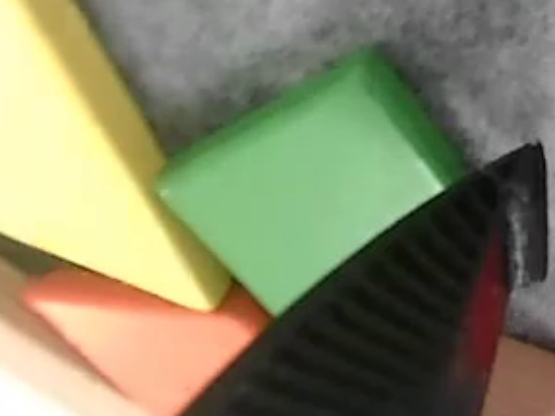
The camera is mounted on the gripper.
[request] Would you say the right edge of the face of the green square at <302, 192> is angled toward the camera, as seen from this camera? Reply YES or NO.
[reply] YES
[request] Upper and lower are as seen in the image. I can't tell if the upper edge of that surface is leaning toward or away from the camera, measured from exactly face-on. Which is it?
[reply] toward
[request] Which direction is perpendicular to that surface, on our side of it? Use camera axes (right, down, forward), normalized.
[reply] [-0.33, 0.58, -0.74]
